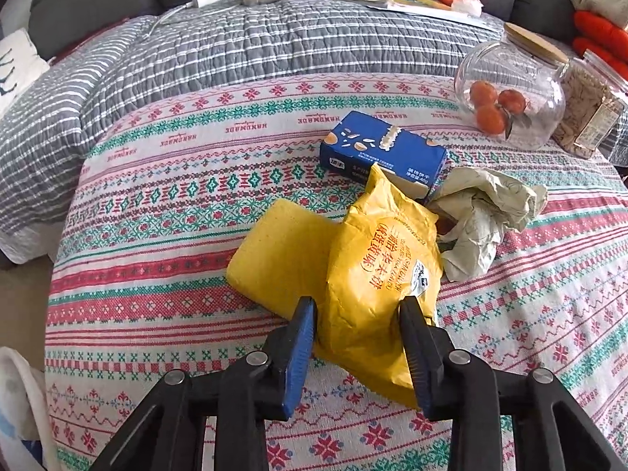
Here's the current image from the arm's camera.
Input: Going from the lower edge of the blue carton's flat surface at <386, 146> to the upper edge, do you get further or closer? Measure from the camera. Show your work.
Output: Normal (right, down, forward): x=-0.01, y=-0.53, z=-0.85
Result: further
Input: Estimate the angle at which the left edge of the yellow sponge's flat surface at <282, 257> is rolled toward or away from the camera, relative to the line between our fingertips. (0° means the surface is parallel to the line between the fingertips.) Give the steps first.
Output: Normal (right, down, forward): x=-0.05, y=-0.49, z=-0.87
Line between the fingertips: x=0.99, y=0.01, z=-0.15
Result: toward by 4 deg
